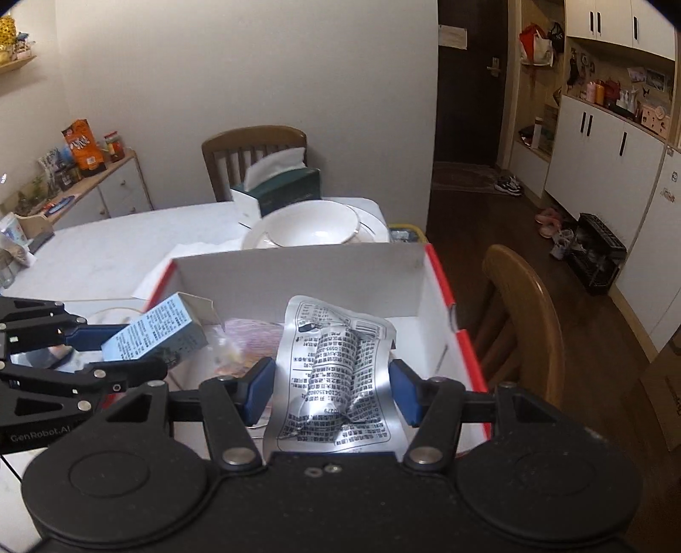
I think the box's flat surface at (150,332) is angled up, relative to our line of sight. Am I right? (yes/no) Yes.
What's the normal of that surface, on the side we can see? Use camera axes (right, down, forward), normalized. x=-0.02, y=-0.62, z=-0.78
